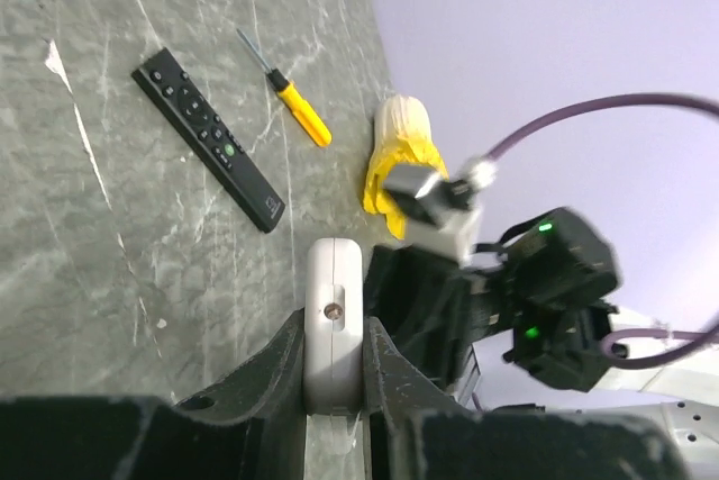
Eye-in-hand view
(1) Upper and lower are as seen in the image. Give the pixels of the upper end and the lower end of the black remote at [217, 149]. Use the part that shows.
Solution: [147, 60] and [278, 225]
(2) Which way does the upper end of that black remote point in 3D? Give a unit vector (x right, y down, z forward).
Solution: (-0.47, -0.70, -0.54)
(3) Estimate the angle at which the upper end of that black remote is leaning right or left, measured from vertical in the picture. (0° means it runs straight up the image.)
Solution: 38° left
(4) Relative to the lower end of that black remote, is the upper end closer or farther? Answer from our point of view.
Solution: Closer
